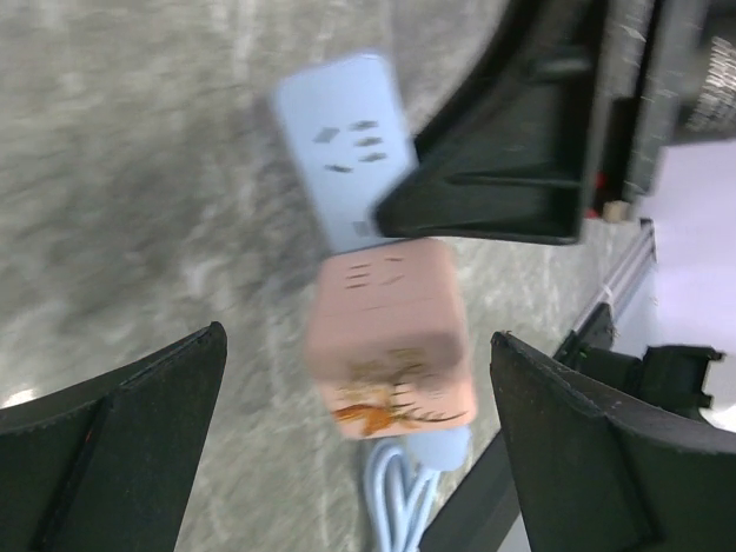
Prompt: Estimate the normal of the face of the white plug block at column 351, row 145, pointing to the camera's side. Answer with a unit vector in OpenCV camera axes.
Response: (0.01, 0.51, -0.86)

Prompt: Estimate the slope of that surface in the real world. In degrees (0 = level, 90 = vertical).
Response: 46 degrees

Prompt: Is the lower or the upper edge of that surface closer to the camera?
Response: upper

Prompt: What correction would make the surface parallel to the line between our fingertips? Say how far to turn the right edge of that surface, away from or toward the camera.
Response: turn it 2 degrees toward the camera

